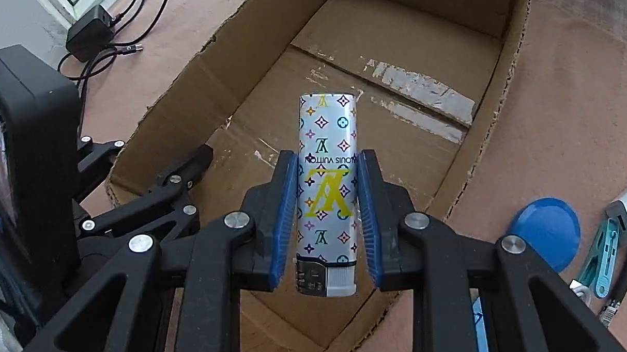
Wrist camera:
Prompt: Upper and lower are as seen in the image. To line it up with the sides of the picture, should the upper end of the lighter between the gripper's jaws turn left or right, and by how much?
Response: 0°

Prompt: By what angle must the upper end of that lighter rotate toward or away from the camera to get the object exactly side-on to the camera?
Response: Turn it toward the camera by 3°

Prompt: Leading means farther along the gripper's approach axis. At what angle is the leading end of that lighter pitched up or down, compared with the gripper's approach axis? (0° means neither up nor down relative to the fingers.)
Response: Up by 51°

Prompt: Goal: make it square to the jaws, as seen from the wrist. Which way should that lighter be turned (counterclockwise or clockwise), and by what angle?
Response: 0°

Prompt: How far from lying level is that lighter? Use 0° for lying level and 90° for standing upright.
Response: 9°

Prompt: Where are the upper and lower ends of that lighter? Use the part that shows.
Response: column 328, row 93 and column 328, row 296

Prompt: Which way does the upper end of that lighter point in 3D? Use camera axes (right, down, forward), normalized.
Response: [0.01, -0.99, 0.11]

